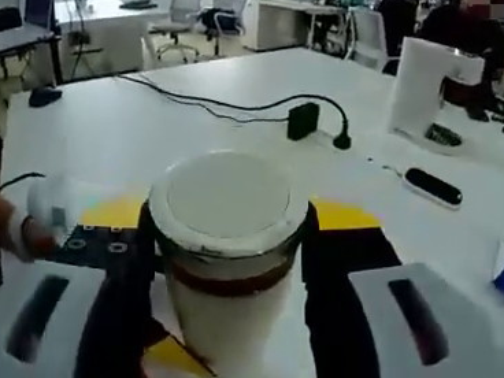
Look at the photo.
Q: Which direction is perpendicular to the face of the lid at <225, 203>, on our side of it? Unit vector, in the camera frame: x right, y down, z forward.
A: [0.05, -0.67, -0.74]
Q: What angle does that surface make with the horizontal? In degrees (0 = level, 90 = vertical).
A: 8°
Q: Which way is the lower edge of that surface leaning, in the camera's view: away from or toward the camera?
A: toward the camera
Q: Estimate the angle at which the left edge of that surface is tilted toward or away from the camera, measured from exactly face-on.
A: 0°
